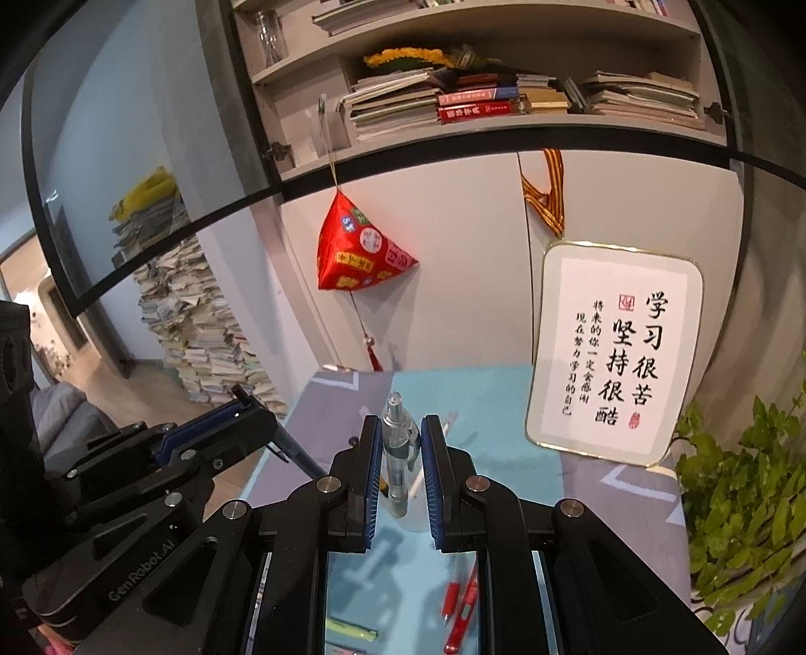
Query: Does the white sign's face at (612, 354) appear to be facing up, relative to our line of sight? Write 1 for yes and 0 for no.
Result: 0
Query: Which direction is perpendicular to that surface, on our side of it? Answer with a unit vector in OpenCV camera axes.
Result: x=-0.57, y=0.16, z=-0.81
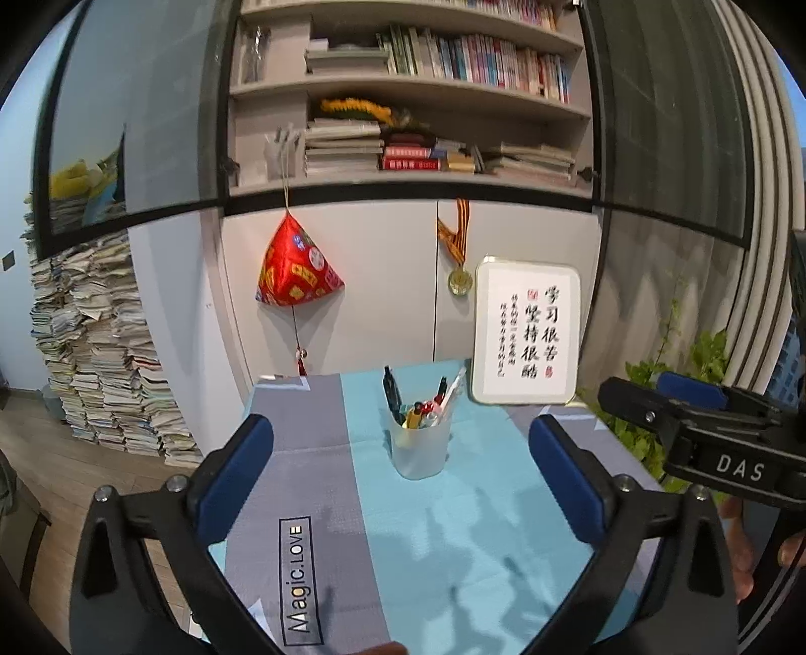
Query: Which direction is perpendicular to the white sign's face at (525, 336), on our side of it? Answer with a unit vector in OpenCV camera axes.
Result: x=-0.11, y=0.00, z=-0.99
